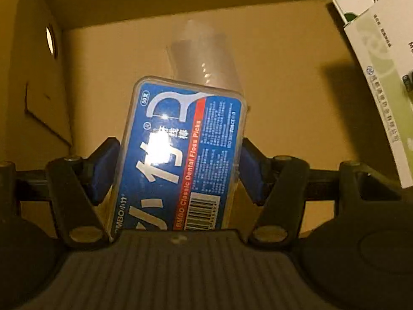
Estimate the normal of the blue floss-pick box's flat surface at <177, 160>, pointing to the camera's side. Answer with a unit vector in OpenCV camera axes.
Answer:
x=0.09, y=-0.06, z=-0.99
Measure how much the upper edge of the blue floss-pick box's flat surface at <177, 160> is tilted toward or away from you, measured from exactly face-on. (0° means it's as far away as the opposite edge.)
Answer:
Away by 2°
